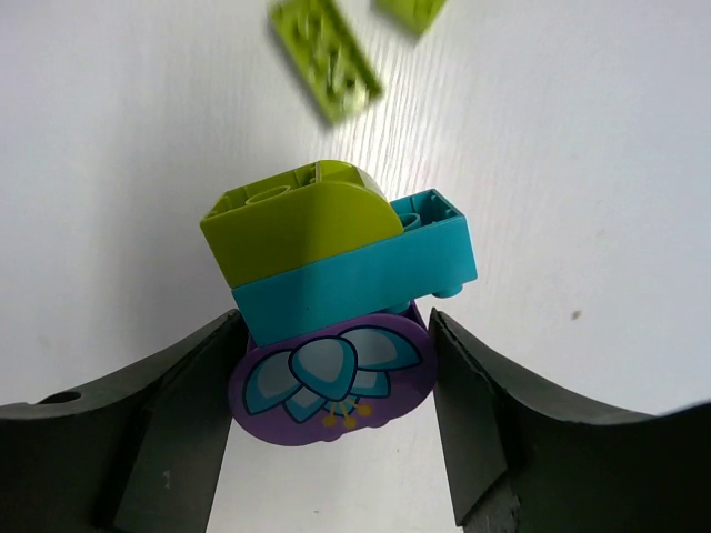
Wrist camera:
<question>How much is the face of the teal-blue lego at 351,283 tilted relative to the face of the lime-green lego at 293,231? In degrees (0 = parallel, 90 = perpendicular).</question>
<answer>1°.</answer>
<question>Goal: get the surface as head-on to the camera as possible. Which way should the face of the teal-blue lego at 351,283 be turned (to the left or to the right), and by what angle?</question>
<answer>Turn it 5° left.</answer>
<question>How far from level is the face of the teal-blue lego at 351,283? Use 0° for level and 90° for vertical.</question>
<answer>10°.</answer>
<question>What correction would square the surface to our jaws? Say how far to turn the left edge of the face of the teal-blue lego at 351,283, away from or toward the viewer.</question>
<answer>Turn it 5° away from the viewer.</answer>
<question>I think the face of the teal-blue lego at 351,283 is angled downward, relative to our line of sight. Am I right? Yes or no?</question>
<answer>Yes.</answer>
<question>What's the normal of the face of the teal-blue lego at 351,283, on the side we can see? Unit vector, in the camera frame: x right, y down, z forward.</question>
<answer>(0.08, 0.36, -0.93)</answer>
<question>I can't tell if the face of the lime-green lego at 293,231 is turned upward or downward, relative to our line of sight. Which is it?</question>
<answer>Down.</answer>
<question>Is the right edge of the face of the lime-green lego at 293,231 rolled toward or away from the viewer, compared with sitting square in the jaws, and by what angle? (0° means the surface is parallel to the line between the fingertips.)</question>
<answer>4° away.</answer>
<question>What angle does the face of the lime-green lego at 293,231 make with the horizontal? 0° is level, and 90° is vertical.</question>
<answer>11°.</answer>
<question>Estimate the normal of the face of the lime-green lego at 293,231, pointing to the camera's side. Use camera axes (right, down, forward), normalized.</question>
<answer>(0.07, 0.37, -0.93)</answer>
